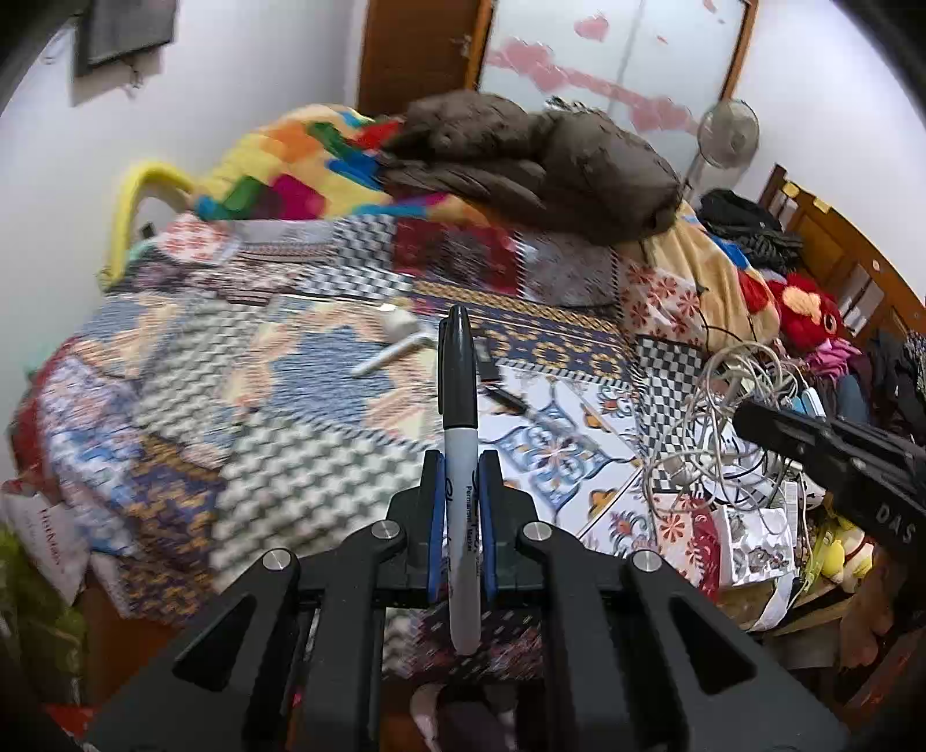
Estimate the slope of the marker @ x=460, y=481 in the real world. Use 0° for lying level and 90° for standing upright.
20 degrees.
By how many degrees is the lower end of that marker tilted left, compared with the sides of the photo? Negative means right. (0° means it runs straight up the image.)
-2
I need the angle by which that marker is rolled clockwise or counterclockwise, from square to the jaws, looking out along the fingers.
Counterclockwise by 2 degrees.
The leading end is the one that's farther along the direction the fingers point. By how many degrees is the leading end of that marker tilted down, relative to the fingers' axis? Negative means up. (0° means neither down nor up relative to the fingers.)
-55
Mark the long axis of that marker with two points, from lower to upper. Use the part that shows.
x=466, y=654 and x=455, y=304
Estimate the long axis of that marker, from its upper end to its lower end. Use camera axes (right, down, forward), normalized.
[0.03, 0.94, -0.33]
